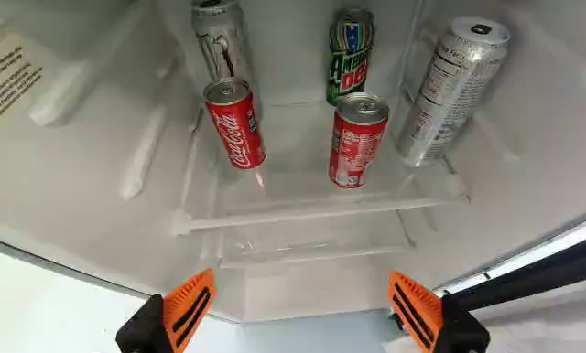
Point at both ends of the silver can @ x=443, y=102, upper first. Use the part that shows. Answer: x=487, y=19 and x=408, y=165
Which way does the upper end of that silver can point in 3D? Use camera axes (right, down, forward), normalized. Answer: x=-0.05, y=-0.67, z=-0.74
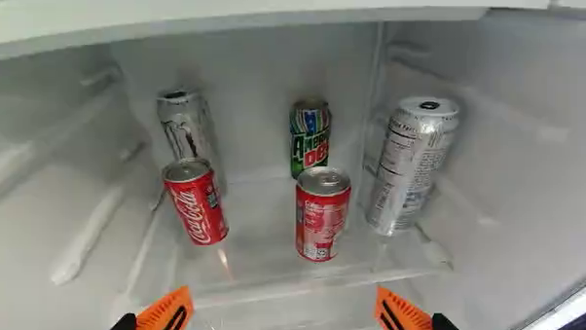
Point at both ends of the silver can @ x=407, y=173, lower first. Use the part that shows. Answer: x=386, y=235 and x=432, y=97
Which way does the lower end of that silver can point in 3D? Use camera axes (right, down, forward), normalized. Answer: x=0.04, y=0.89, z=0.45
